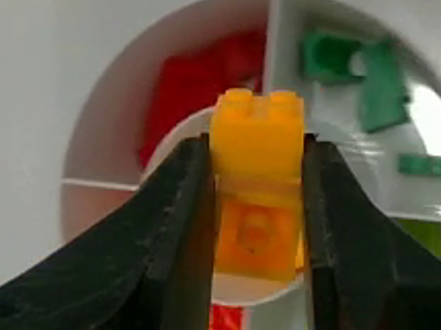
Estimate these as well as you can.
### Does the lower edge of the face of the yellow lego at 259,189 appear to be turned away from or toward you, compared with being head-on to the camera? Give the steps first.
Normal (right, down, forward): x=-0.11, y=0.47, z=-0.88
Result: Away from me

